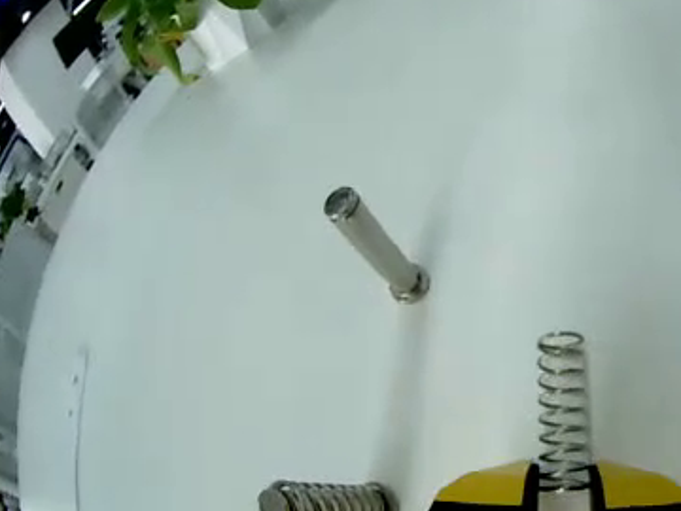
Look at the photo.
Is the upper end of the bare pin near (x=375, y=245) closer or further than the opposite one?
Closer
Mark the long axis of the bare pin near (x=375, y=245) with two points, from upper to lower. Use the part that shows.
(x=330, y=193) and (x=421, y=297)
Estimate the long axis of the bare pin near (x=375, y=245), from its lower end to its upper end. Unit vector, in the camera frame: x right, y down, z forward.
(-0.52, -0.47, -0.71)
